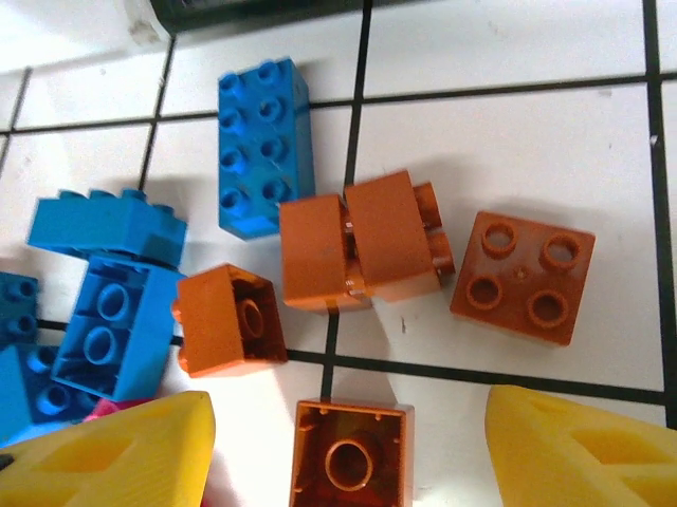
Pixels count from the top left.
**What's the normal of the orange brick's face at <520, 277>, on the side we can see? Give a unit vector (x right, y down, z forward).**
x=-0.29, y=-0.24, z=-0.93

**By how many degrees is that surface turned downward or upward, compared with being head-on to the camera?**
Up by 11 degrees

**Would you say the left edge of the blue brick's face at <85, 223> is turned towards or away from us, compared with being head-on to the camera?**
Away

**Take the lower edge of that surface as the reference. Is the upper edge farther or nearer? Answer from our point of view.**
Farther

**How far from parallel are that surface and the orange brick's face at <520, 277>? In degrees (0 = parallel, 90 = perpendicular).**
1 degree

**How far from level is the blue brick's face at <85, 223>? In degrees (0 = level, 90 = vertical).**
1 degree

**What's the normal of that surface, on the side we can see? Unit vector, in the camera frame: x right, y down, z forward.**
x=-0.29, y=-0.23, z=-0.93

